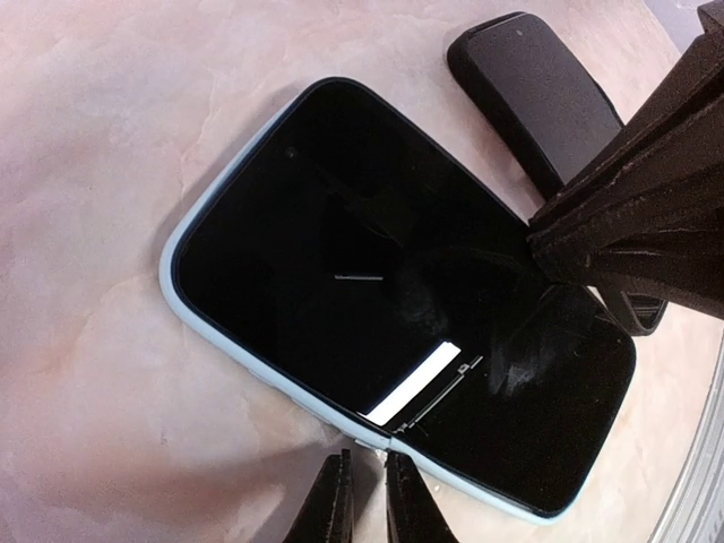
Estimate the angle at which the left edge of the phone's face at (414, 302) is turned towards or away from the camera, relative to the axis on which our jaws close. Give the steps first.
Normal (right, down, forward): (0.33, -0.15, -0.93)
Line between the fingertips: (1.00, -0.02, -0.01)
Result: Towards the camera by 20 degrees.
